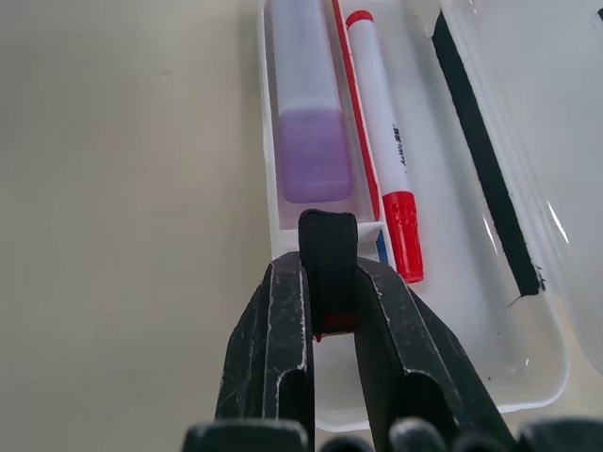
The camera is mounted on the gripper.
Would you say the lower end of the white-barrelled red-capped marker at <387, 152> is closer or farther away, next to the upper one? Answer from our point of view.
closer
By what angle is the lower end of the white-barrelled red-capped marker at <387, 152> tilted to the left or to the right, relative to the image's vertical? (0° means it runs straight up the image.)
13 degrees to the right
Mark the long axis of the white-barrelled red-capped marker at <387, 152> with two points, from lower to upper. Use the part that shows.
<416, 282> and <355, 11>
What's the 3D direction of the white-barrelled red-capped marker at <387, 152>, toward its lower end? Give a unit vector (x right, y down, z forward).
[0.09, 0.91, -0.41]
